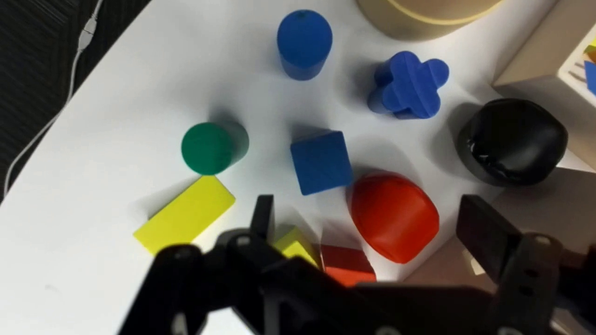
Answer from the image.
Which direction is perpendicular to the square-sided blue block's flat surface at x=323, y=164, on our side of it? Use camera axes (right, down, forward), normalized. (-0.04, 0.11, -0.99)
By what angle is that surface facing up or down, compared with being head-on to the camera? down by 6 deg
